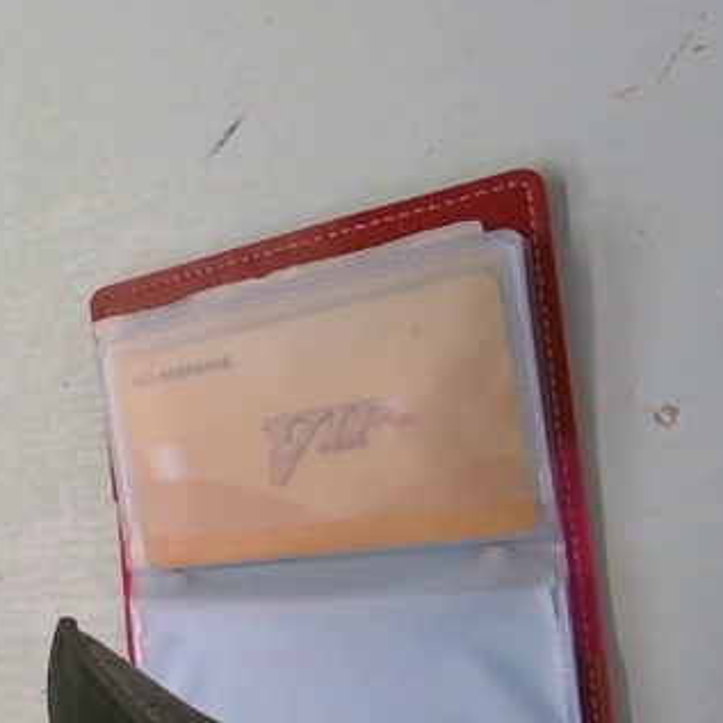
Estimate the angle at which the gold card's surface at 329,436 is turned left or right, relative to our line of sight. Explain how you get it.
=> Normal (right, down, forward): [-0.25, -0.05, -0.97]
Result: 16 degrees left
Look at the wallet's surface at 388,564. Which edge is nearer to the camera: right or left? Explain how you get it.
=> Normal (right, down, forward): [-0.25, -0.04, -0.97]
Result: Right
